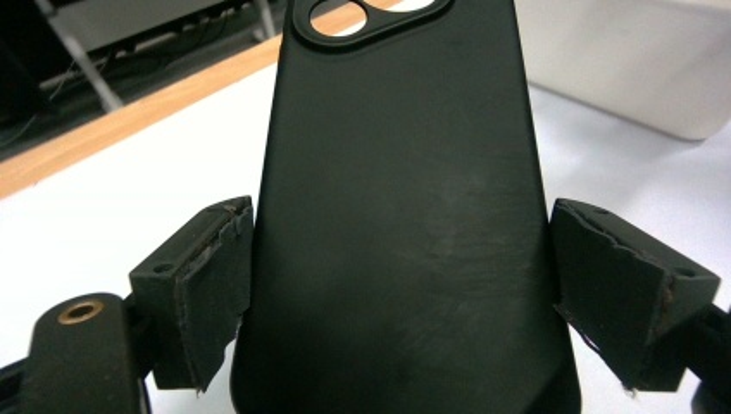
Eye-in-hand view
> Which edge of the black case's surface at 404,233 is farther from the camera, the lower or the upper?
Upper.
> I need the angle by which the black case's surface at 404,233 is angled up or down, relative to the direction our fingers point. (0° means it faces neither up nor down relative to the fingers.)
37 degrees up.
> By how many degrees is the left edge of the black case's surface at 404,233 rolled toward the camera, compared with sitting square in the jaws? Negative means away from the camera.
-5
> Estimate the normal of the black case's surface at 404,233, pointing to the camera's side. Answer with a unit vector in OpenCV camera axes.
(-0.10, -0.33, -0.94)
